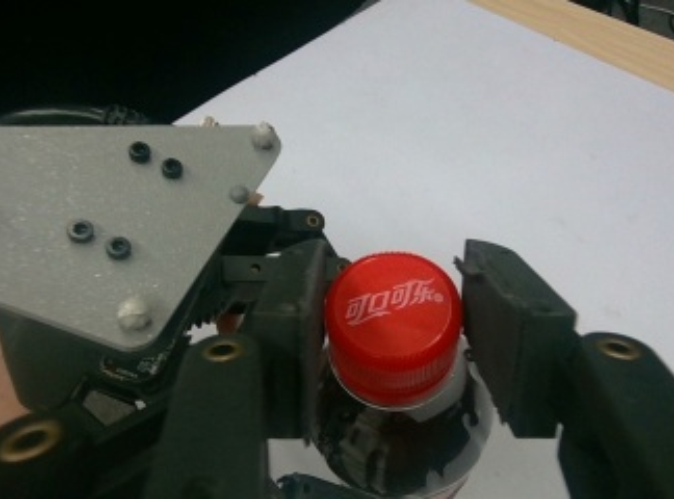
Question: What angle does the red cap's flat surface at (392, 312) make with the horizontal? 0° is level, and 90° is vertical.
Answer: 10 deg

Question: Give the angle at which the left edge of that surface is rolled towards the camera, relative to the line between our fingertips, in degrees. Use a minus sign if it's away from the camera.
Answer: -3

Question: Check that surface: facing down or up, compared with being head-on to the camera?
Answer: Up

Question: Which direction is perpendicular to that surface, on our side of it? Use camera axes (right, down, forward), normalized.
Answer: [-0.07, -0.66, -0.75]

